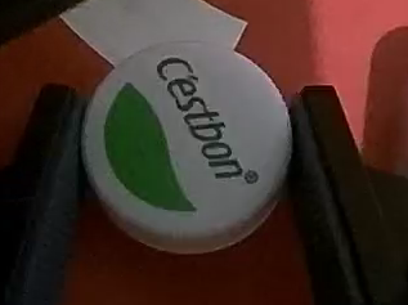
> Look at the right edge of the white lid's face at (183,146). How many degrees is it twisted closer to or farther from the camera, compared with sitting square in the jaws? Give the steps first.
Normal (right, down, forward): x=0.03, y=-0.27, z=-0.96
Line between the fingertips: x=1.00, y=0.00, z=0.03
Result: 0 deg.
